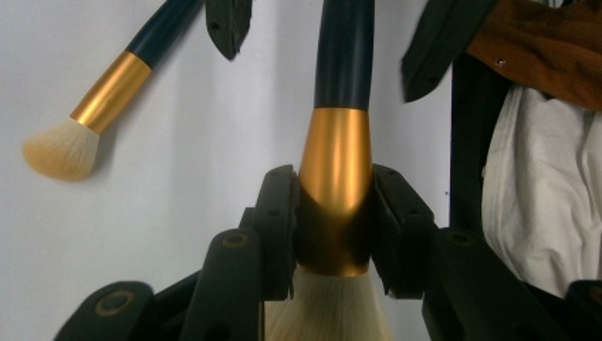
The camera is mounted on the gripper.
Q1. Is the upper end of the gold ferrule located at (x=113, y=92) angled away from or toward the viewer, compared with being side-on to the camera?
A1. Away.

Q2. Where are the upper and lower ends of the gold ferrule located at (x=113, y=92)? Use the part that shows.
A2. (x=140, y=60) and (x=85, y=125)

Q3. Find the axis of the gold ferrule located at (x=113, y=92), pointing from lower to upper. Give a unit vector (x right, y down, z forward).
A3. [0.47, -0.83, 0.28]

